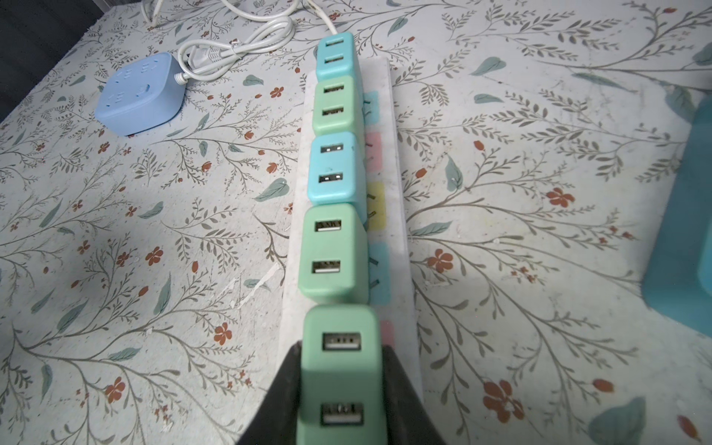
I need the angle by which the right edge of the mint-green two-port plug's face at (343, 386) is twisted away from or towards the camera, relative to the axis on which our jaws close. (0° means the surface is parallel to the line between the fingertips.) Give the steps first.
Normal (right, down, forward): x=0.01, y=-0.35, z=-0.94
Line between the fingertips: x=1.00, y=0.00, z=0.06
Result: 2 deg towards the camera.
